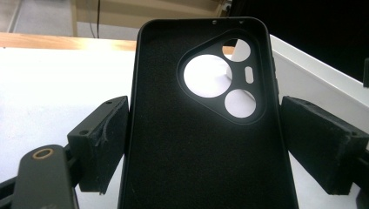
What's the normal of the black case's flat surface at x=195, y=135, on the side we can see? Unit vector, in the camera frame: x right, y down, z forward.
x=-0.02, y=-0.32, z=-0.95
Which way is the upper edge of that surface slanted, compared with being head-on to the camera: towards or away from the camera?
Away.
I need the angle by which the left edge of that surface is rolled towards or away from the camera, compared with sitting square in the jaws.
1° away.
